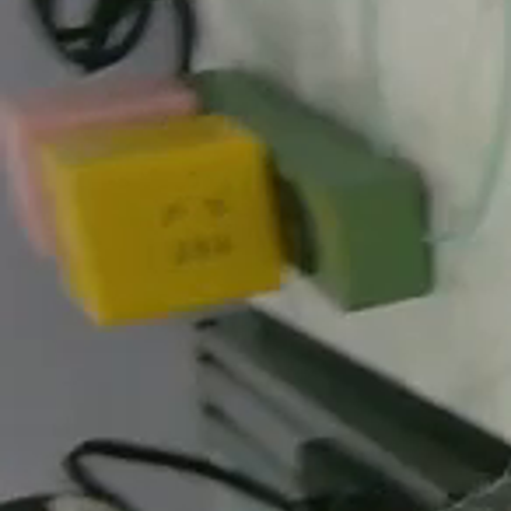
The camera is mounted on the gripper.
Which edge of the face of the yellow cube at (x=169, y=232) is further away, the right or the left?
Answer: right
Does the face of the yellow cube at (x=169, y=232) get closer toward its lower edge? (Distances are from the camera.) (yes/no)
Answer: no
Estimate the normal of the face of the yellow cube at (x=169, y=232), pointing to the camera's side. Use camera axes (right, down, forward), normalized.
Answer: (0.21, 0.21, -0.96)
